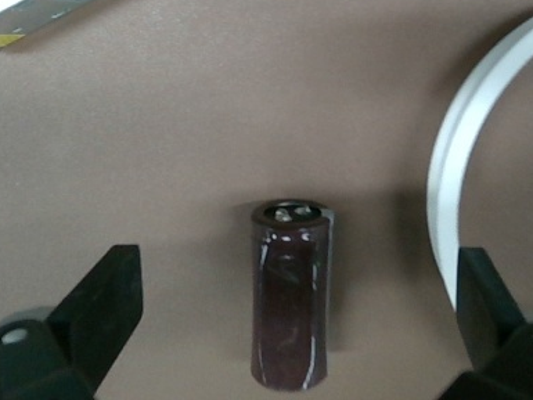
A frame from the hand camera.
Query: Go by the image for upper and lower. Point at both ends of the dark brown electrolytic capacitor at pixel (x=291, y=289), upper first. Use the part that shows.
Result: (x=293, y=199) and (x=288, y=389)
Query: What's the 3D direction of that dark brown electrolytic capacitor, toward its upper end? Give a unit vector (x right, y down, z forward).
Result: [0.01, -0.95, -0.30]
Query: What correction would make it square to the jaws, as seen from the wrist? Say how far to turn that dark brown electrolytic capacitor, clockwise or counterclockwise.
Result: turn it counterclockwise by 3°
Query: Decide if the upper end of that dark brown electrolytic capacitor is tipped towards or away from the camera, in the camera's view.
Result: towards
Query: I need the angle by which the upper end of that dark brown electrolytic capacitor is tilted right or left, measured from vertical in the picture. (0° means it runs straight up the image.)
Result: right by 1°
